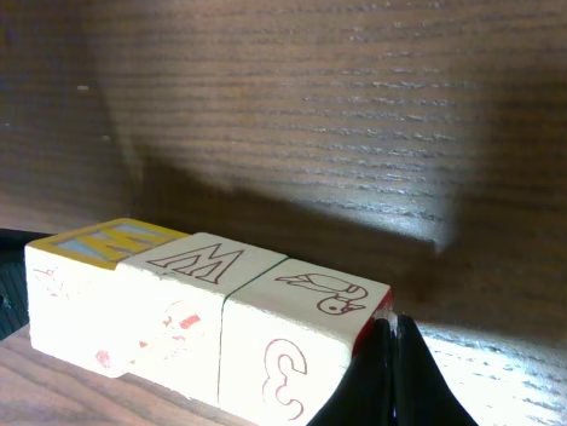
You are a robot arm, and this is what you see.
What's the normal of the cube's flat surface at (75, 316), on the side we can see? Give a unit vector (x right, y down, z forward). (-0.49, 0.17, -0.86)
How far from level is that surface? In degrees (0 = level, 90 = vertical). 4 degrees
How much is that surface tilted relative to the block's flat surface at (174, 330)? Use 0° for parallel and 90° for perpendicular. 1 degree
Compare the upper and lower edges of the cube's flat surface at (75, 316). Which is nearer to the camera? the upper edge
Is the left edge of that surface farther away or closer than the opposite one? farther away
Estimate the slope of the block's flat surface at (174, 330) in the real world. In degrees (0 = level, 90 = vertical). 5 degrees
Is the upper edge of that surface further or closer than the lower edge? closer
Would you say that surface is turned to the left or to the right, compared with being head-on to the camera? to the left
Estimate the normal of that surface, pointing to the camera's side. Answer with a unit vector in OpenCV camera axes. (-0.48, 0.16, -0.86)
